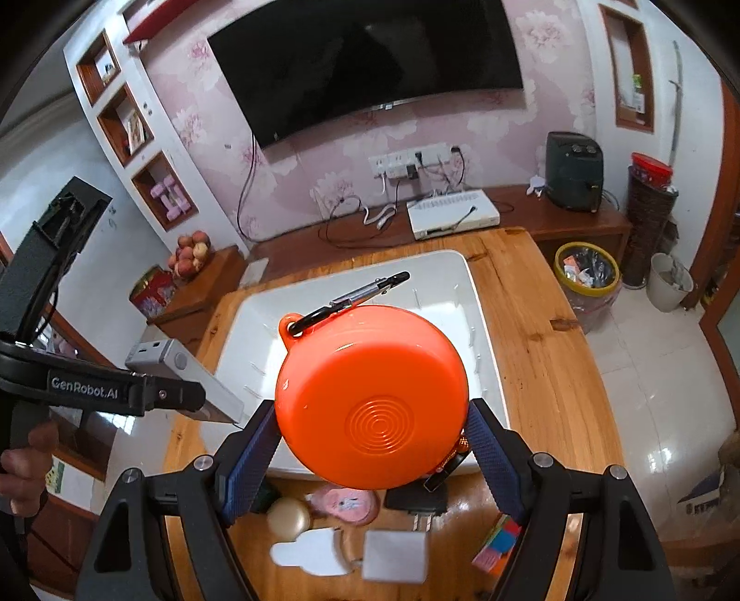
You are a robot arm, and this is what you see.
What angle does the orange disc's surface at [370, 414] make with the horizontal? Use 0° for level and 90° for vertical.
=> 55 deg
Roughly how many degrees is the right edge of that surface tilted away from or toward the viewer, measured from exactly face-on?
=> away by 6 deg
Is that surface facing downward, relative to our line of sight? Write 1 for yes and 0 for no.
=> 1
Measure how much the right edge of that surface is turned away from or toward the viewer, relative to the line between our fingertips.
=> away by 6 deg
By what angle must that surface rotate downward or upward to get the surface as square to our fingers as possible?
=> turn it down by 3 deg
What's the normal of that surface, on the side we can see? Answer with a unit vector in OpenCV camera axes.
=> [0.09, 0.11, -0.99]
